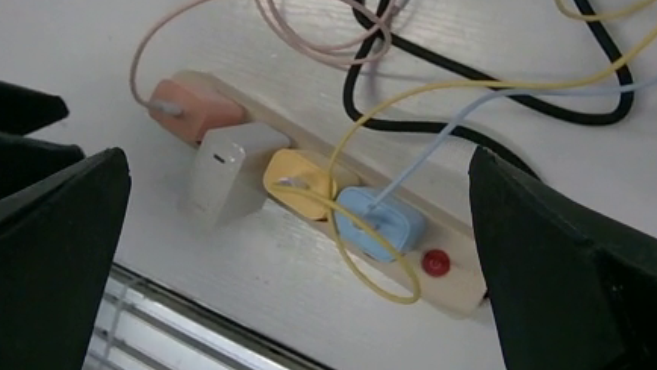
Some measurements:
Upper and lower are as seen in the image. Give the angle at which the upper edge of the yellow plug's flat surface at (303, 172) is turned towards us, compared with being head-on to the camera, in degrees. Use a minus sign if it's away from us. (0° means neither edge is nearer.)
-4
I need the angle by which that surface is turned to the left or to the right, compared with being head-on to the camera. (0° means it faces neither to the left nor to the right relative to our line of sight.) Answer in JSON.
{"direction": "left", "degrees": 23}
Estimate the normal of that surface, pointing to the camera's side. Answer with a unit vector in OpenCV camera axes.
[-0.35, -0.04, -0.94]
